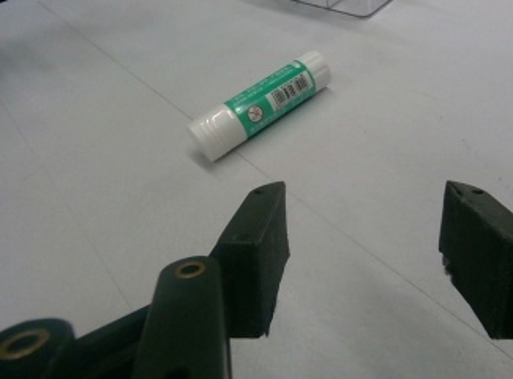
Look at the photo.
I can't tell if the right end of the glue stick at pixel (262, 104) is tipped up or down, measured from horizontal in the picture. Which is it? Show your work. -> Ends: right (326, 64); left (197, 144)
Result: Up
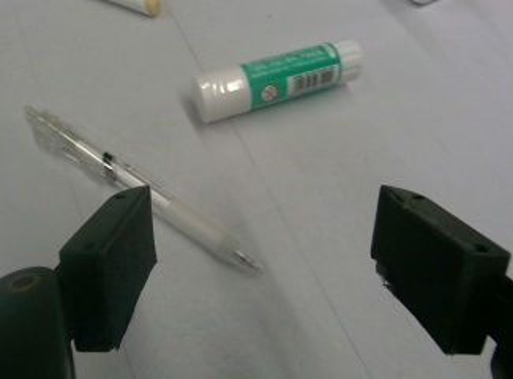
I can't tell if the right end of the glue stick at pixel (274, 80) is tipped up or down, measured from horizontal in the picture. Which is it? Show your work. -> Ends: right (360, 56); left (194, 101)
Result: Up
